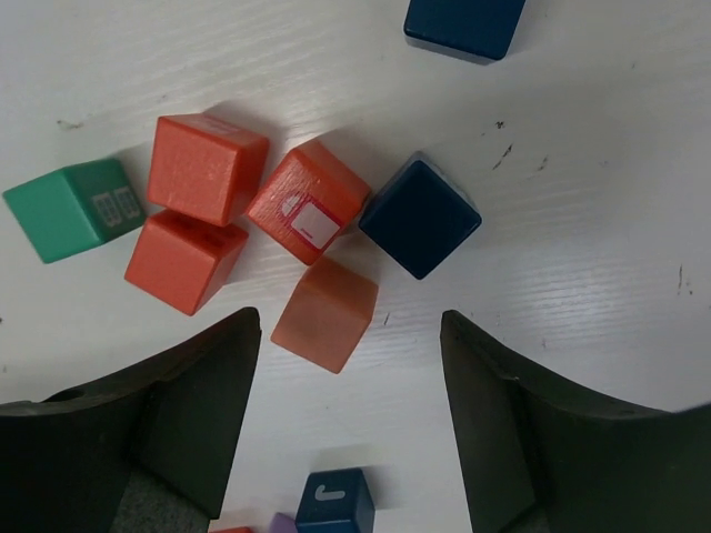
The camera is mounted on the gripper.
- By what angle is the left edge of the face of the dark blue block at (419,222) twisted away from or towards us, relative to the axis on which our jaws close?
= away from us by 6 degrees
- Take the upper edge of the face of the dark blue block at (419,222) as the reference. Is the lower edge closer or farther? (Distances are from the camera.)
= farther
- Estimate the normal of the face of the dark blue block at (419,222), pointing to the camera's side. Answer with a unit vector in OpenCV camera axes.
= [-0.13, 0.35, -0.93]
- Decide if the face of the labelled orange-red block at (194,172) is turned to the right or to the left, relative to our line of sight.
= to the left
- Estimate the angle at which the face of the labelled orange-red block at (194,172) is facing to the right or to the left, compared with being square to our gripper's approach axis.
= to the left by 6 degrees
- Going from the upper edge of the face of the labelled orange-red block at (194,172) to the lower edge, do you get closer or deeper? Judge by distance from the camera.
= deeper
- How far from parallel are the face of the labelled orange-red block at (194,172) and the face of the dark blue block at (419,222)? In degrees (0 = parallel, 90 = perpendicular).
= 0 degrees
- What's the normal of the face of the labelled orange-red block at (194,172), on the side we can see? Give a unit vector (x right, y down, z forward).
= [-0.13, 0.36, -0.93]
